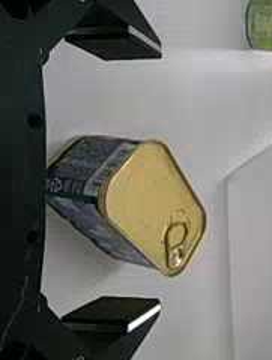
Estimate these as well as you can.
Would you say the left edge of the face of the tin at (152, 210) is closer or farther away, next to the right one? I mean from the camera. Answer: closer
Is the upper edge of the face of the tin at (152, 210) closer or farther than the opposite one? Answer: closer
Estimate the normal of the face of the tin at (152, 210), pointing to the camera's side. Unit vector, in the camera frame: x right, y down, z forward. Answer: [0.73, 0.16, -0.67]
